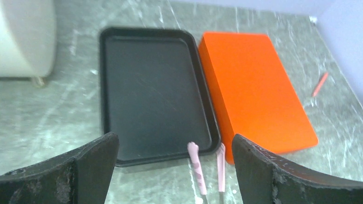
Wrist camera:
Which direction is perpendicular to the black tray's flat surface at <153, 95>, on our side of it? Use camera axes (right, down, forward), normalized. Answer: (0.23, -0.47, -0.85)
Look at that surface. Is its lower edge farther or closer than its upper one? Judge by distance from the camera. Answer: closer
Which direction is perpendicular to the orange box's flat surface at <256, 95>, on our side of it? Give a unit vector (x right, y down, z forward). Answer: (0.22, -0.47, -0.85)
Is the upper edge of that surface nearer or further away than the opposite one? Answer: further away
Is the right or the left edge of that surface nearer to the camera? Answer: left
